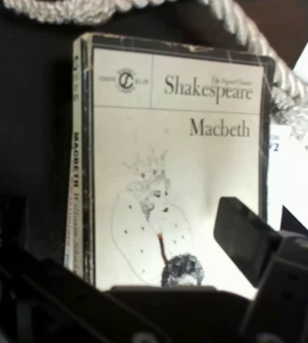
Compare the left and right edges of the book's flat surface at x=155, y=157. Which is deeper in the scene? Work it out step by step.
Normal (right, down, forward): (0.56, 0.03, -0.83)
Result: Right
